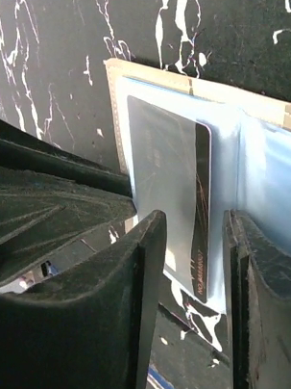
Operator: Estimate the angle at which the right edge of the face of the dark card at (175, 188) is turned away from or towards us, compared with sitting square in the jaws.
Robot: Towards us by 49 deg
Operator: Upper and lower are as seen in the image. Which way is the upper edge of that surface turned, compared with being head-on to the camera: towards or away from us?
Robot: Towards us
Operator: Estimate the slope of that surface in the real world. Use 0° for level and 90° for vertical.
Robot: 3 deg
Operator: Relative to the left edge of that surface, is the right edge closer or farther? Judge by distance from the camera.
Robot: Closer
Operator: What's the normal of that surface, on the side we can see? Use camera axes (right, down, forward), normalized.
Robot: (-0.83, 0.32, -0.46)
